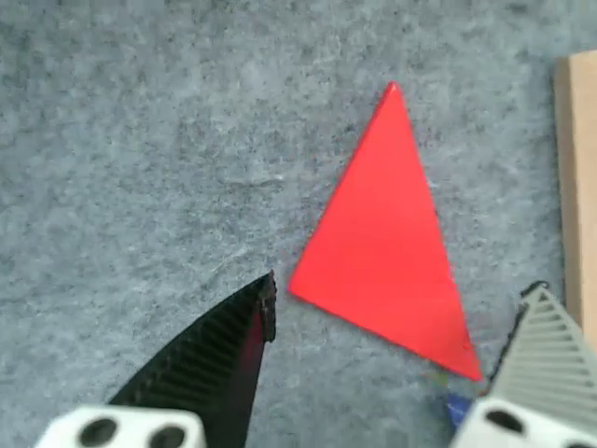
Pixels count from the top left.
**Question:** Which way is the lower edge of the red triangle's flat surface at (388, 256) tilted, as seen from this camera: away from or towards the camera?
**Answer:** Away

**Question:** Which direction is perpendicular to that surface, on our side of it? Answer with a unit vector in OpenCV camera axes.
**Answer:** (-0.07, 0.26, -0.96)

